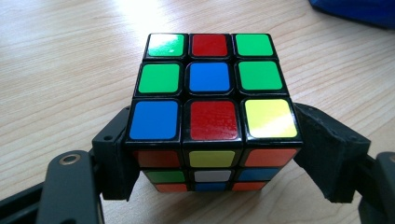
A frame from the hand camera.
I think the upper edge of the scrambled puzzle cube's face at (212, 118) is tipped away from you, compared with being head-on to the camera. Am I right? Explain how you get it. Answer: Normal (right, down, forward): x=-0.03, y=-0.52, z=-0.85
Result: Yep
